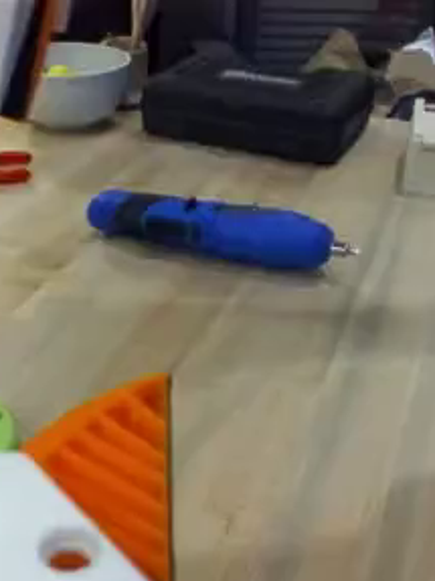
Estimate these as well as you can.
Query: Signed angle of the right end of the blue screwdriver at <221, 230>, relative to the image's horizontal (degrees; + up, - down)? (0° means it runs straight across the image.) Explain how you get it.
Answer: Ends: right <357, 251>; left <88, 209>
Result: -9
